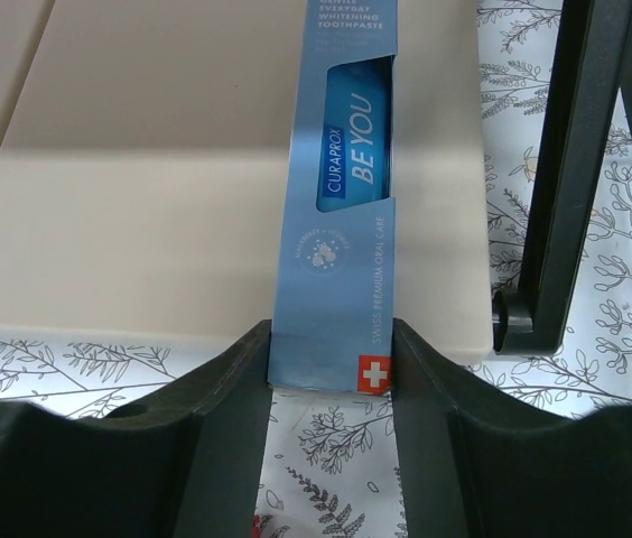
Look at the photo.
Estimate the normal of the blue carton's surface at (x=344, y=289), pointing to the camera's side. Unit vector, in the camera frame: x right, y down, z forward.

x=-0.10, y=-0.30, z=-0.95

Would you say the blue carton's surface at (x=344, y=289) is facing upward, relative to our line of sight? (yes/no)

yes

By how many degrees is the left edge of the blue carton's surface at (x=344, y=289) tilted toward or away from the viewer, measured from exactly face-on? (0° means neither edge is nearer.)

away from the viewer by 2°

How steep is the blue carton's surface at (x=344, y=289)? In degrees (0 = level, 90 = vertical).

4°

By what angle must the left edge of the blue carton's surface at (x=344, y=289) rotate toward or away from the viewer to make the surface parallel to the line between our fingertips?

turn it toward the viewer by 3°

